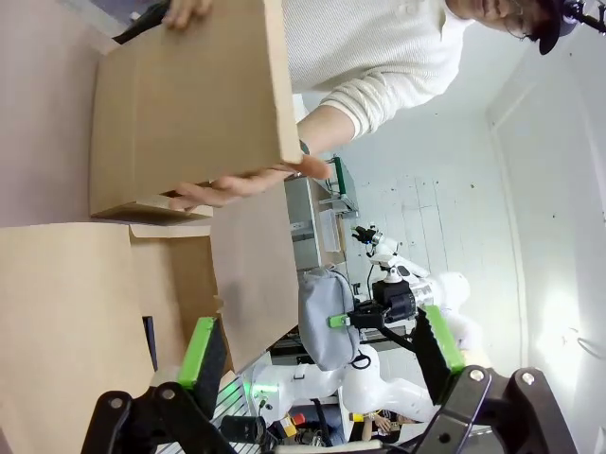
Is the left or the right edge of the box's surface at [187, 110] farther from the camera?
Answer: left
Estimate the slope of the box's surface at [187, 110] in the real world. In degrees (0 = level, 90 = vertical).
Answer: 84 degrees
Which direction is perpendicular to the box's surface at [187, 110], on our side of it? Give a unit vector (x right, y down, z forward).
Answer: [-0.36, -0.01, -0.93]
